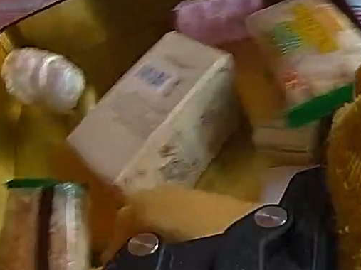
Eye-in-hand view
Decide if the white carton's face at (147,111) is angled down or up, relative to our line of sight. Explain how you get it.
Normal (right, down, forward): (-0.35, -0.56, -0.75)
Result: up
